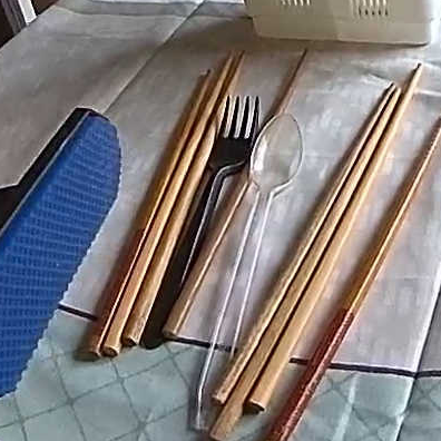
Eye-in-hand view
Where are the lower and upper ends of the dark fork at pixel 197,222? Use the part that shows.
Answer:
145,347 and 252,97
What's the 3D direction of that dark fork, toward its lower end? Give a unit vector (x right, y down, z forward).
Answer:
(-0.31, 0.75, -0.59)
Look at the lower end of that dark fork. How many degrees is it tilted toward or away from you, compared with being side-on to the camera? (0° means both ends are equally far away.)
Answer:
toward by 37 degrees
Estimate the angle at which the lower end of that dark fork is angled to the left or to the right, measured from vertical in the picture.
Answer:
left by 23 degrees
